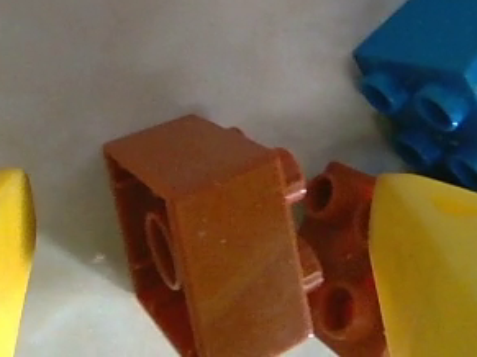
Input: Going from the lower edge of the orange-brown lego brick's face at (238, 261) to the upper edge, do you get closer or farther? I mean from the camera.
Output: Closer.
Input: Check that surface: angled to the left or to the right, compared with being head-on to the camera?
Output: Right.
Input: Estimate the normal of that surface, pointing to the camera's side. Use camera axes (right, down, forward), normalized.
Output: (0.45, 0.21, -0.87)
